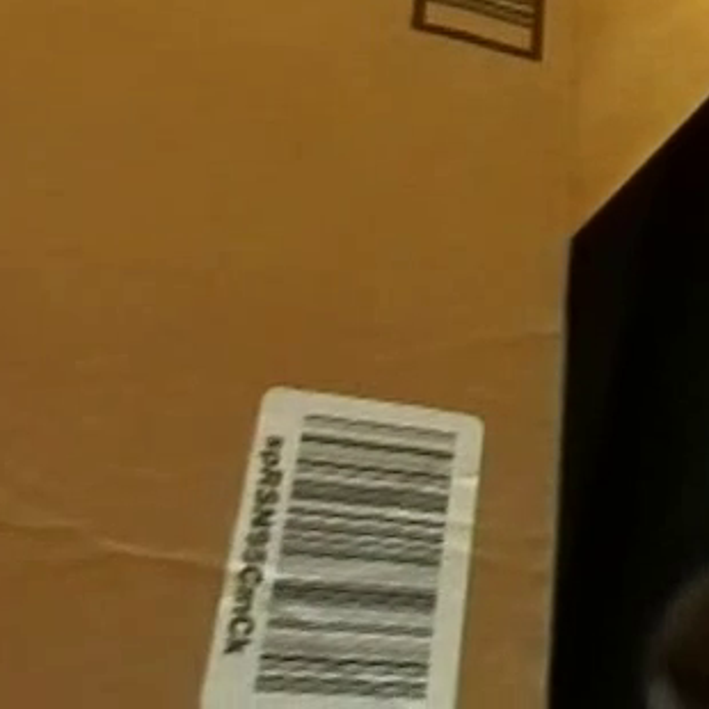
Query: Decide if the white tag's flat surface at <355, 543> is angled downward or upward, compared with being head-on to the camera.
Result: upward
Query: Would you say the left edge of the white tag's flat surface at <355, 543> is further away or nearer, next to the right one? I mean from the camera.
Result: nearer
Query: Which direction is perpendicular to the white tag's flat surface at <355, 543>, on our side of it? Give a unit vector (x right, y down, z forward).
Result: x=0.34, y=-0.49, z=-0.81
